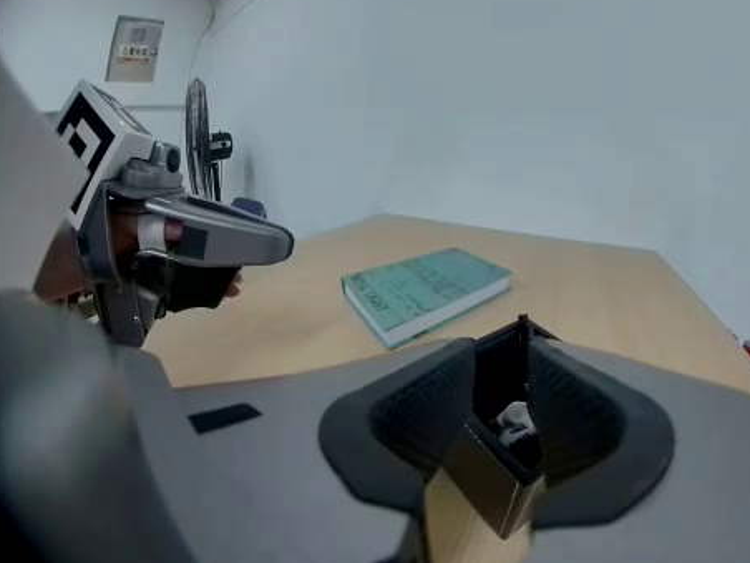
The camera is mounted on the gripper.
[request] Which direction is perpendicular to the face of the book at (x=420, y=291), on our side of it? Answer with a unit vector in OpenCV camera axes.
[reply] x=-0.09, y=-0.88, z=-0.47
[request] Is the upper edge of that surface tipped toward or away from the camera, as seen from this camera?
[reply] Away from the camera.
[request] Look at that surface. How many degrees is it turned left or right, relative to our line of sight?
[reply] 4° left.
